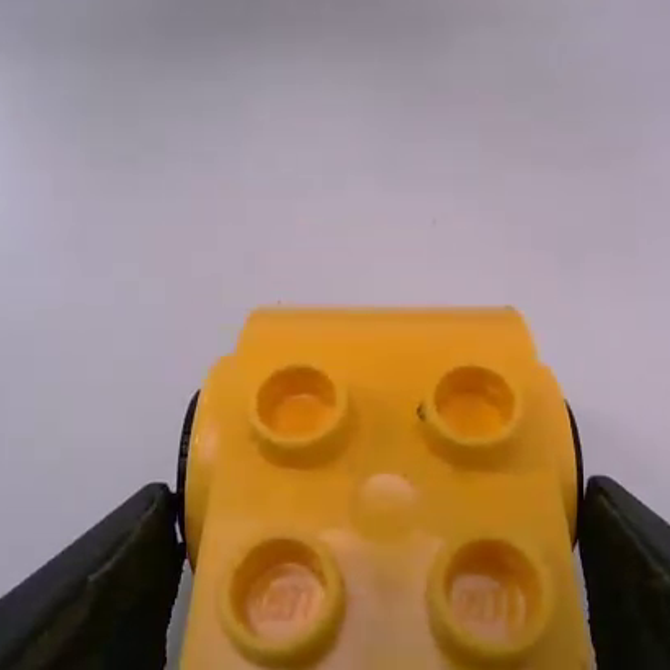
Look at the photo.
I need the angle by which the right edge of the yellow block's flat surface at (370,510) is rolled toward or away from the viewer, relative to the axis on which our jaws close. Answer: Away by 2 degrees
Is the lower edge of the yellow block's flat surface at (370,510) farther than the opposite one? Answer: No
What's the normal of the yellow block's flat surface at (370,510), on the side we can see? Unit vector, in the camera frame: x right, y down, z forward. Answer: [-0.04, -0.58, -0.81]
